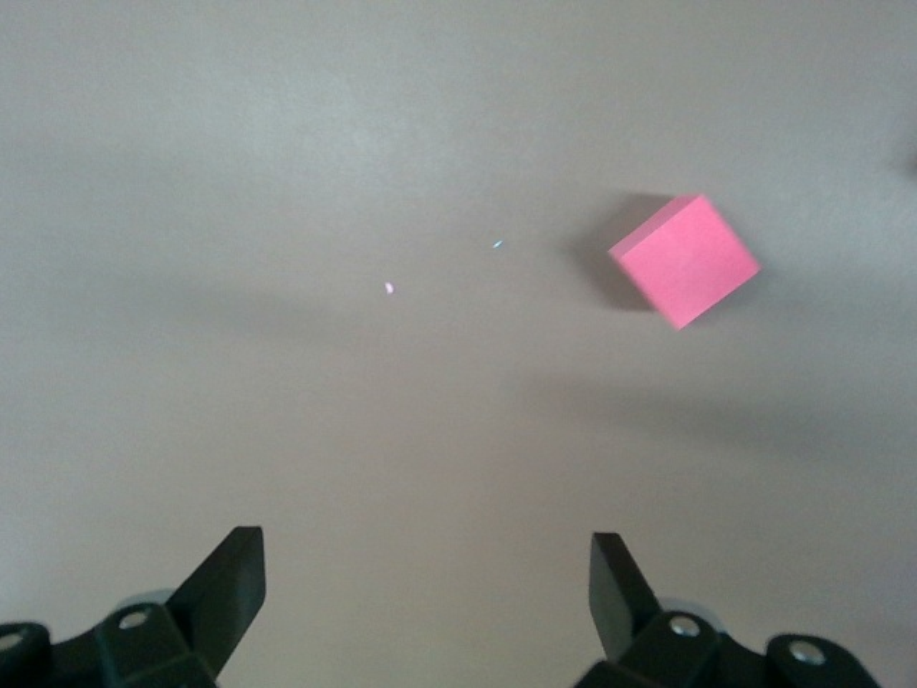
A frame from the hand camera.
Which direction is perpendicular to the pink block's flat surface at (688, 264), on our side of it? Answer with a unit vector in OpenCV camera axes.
[-0.15, 0.22, -0.96]
